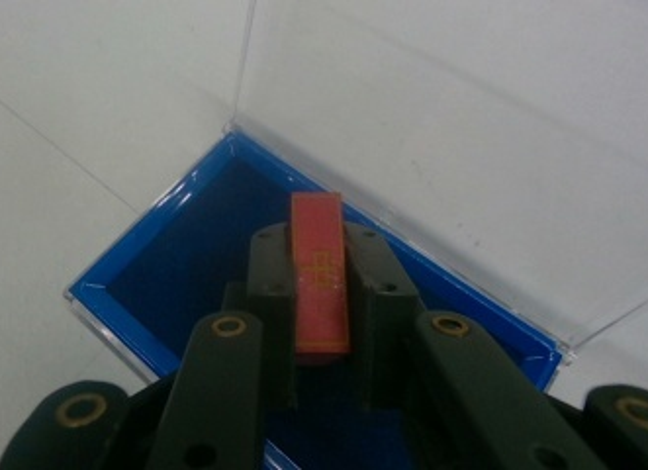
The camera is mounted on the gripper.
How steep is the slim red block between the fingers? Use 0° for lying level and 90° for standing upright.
1 degree
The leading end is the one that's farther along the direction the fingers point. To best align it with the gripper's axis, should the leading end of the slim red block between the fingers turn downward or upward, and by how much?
Turn it 49 degrees downward
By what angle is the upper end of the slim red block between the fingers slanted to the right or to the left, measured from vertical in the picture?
3 degrees to the left
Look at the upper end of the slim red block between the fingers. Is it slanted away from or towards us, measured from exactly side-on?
Away from us
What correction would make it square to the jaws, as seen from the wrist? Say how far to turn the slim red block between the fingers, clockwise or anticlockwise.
Turn it 1 degree clockwise
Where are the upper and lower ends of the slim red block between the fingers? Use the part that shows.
(315, 192) and (323, 363)
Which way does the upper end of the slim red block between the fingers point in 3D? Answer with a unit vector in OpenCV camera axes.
x=-0.05, y=-0.92, z=0.39
